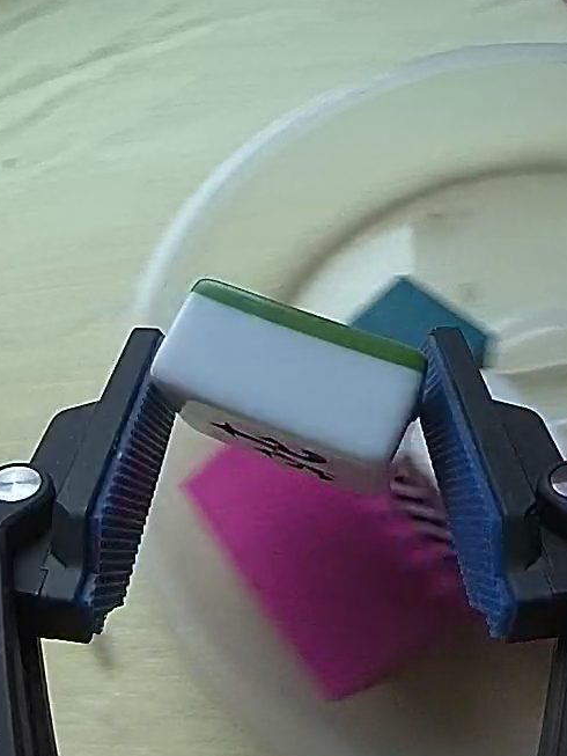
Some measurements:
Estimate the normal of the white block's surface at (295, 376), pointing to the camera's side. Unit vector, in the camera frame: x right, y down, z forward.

(-0.08, -0.33, -0.94)

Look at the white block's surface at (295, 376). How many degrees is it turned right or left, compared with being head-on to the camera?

4° left.

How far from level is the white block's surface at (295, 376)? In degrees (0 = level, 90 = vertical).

10°.

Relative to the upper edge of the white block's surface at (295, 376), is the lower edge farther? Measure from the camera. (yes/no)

No.

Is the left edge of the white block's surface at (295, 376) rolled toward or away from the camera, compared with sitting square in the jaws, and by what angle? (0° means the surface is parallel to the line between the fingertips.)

3° away from the camera.

